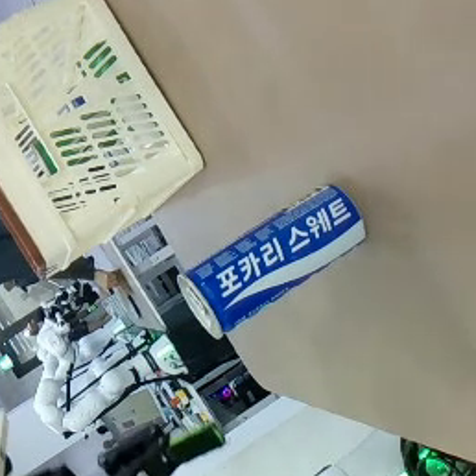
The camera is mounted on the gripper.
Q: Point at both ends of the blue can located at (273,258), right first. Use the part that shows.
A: (354,205) and (193,311)
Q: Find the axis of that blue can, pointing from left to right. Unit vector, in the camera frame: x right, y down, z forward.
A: (0.81, -0.52, 0.27)
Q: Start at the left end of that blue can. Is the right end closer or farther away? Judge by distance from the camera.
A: Farther away
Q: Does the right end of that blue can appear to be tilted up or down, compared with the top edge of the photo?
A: Up
